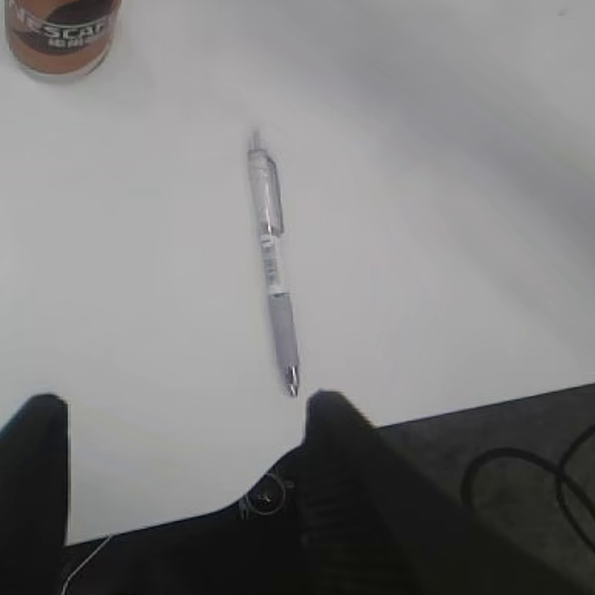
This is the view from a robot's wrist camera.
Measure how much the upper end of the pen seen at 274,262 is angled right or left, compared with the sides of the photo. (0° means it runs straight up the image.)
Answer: left by 7 degrees
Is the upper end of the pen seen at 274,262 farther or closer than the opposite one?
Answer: farther
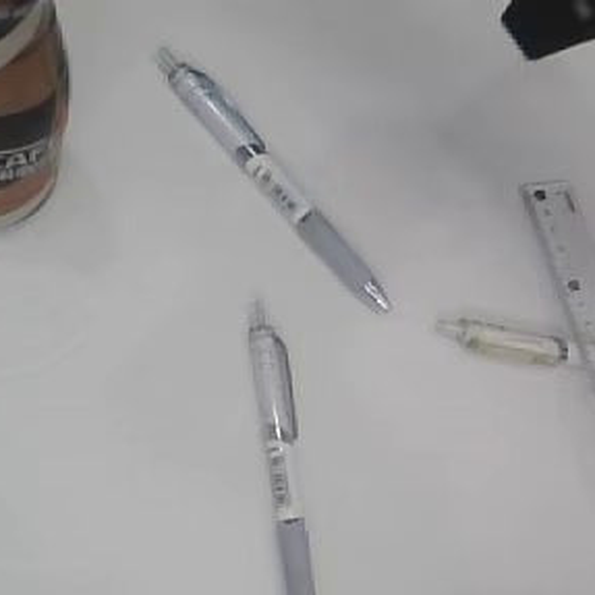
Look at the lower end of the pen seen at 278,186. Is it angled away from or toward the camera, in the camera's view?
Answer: toward the camera
